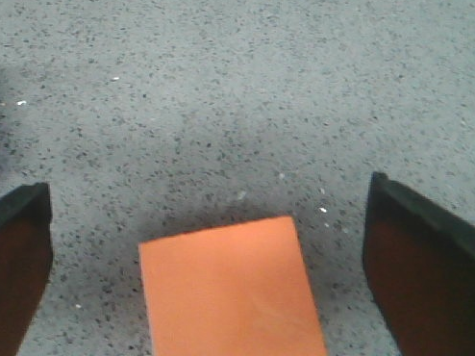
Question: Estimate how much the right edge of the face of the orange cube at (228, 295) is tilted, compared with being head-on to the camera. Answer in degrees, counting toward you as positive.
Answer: -10

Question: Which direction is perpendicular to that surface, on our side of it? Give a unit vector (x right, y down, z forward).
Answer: [0.18, -0.29, -0.94]

